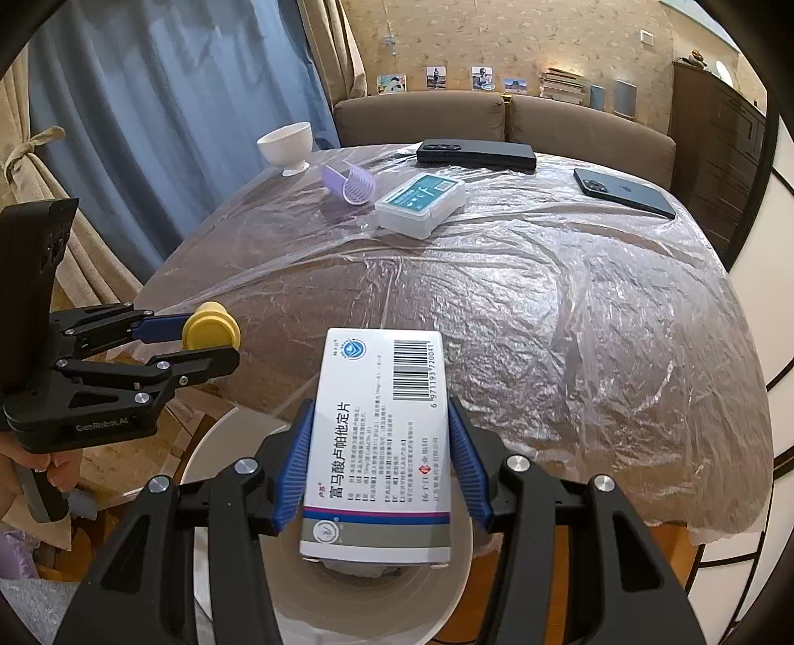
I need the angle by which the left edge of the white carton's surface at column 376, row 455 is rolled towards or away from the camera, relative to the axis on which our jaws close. 0°.
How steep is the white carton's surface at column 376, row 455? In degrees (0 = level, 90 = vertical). 11°.
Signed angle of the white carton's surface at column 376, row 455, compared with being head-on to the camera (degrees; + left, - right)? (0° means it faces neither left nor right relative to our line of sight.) 0
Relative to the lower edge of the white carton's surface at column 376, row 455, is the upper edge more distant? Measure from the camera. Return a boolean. True
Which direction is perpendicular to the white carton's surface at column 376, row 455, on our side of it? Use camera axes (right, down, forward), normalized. x=0.05, y=-0.66, z=-0.75
